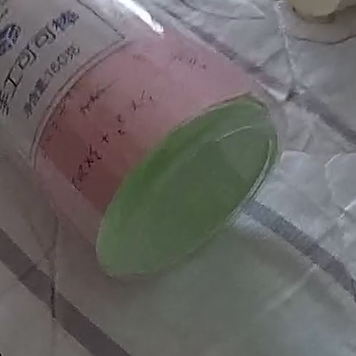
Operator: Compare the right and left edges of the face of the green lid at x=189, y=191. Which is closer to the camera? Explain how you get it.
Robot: Normal (right, down, forward): (0.60, 0.64, -0.49)
Result: the left edge
